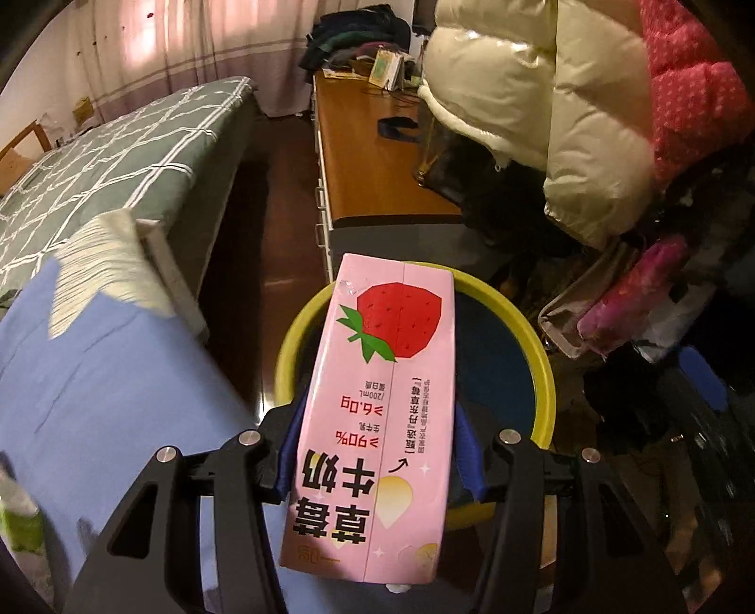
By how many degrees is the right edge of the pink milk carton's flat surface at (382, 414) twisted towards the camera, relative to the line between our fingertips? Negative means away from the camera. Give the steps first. Normal (right, down, forward): [0.07, -0.53, -0.84]
Line between the fingertips: [1.00, 0.01, 0.02]
Result: -3
